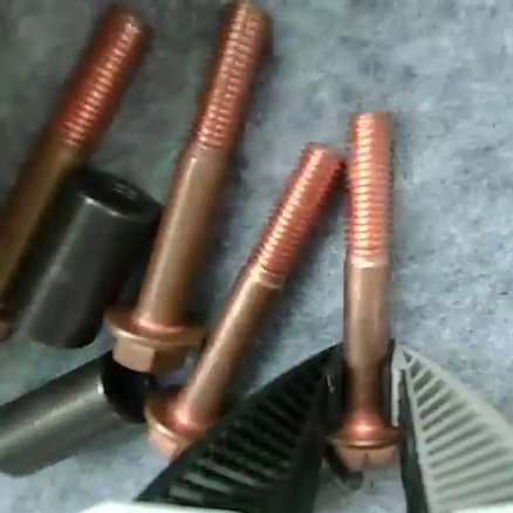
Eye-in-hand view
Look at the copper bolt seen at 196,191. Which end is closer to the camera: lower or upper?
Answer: upper
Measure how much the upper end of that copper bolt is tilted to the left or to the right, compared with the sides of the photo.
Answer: right by 18°
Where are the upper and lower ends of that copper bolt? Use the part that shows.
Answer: 255,6 and 138,370
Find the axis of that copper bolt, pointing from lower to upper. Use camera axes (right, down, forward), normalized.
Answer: [0.32, -0.92, -0.21]
